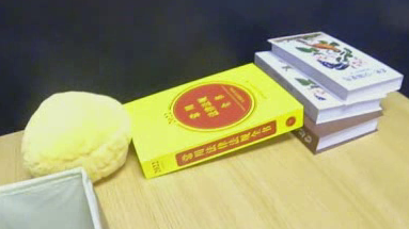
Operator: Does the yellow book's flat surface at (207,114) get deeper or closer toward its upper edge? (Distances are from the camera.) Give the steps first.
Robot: Normal (right, down, forward): x=-0.11, y=-0.77, z=-0.62
Result: Deeper.
